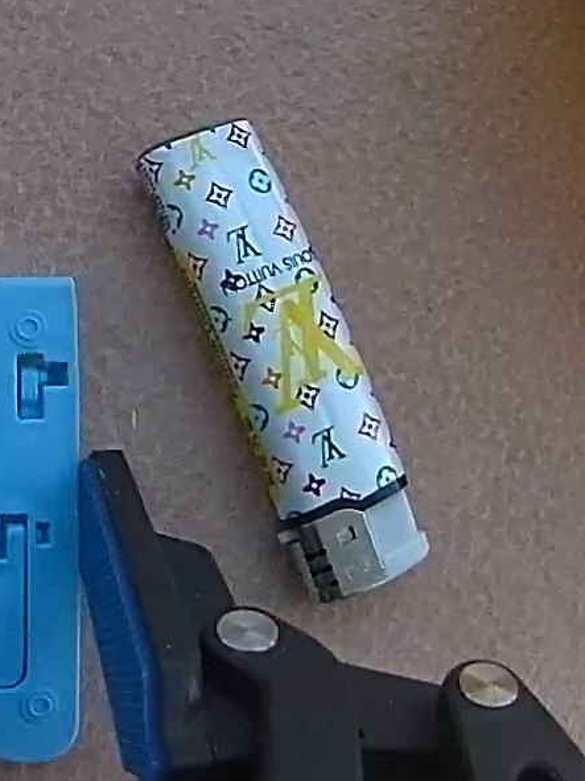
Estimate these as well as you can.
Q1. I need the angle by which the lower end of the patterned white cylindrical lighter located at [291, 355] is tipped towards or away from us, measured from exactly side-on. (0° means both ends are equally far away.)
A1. towards us by 2 degrees

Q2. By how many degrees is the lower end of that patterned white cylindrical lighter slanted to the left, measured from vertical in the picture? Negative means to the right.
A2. -22

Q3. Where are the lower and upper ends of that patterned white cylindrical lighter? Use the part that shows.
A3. [377, 587] and [188, 129]

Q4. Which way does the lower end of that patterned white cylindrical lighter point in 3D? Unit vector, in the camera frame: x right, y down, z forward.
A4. (0.39, 0.92, 0.01)

